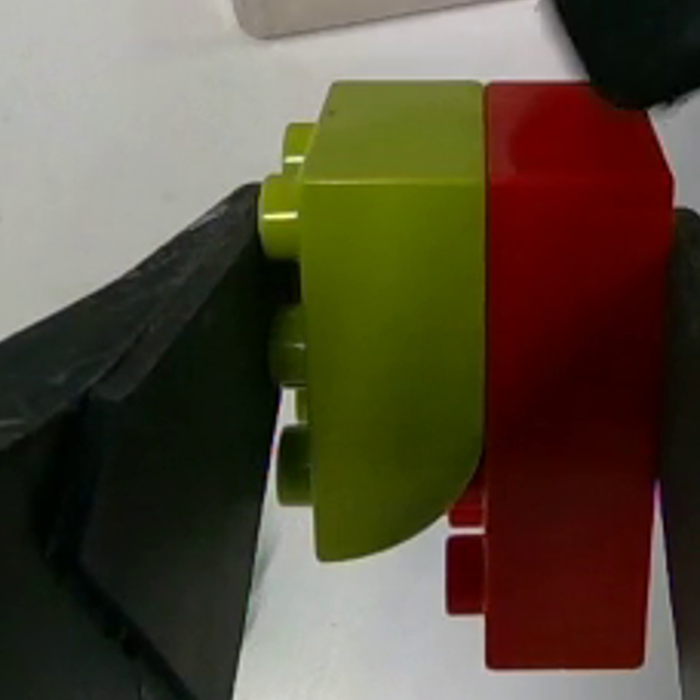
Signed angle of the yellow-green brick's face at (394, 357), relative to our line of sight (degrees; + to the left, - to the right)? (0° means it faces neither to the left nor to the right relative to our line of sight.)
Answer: 2
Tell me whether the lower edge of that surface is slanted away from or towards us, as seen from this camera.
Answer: Away from us
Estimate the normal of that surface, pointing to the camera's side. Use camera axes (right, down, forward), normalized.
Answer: (-0.07, 0.43, -0.90)
